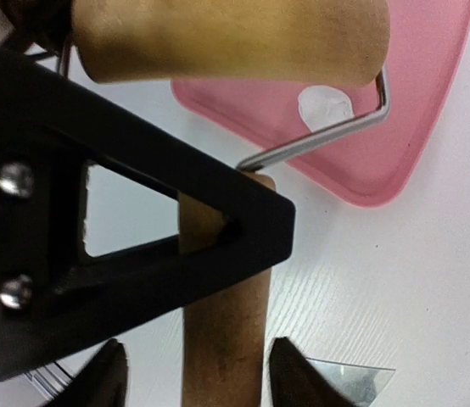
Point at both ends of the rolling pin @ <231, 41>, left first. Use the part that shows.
<75, 54> and <387, 58>
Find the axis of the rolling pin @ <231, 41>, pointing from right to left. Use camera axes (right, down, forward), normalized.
[-1.00, 0.00, -0.08]
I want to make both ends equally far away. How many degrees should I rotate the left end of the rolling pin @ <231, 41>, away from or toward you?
turn it away from me by 5 degrees
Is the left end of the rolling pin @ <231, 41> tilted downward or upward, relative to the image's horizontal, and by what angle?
upward by 1 degree
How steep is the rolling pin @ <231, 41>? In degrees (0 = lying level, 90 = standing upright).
21 degrees
